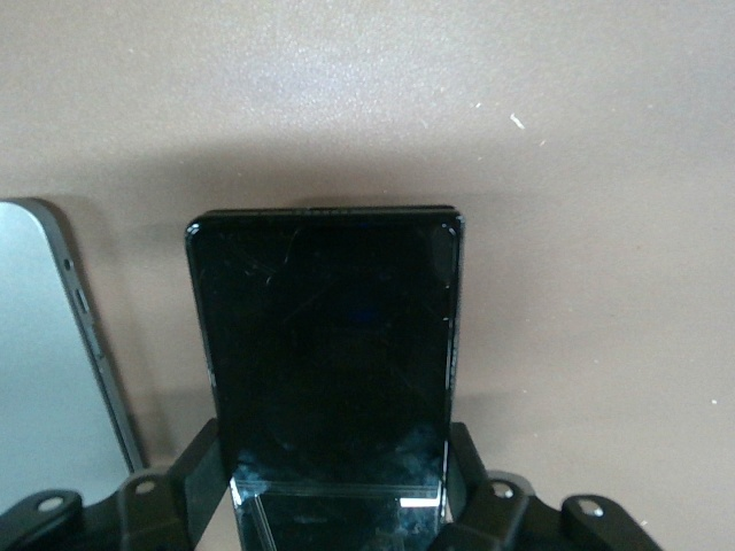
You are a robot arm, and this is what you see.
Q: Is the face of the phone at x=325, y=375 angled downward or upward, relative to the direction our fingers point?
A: down
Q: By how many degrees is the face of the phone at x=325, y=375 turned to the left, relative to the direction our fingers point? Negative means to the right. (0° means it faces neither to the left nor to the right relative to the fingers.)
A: 2
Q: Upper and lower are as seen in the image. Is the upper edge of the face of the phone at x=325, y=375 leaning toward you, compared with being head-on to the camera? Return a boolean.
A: true
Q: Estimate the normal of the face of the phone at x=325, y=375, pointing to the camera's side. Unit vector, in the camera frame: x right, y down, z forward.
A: [-0.03, 0.33, -0.94]
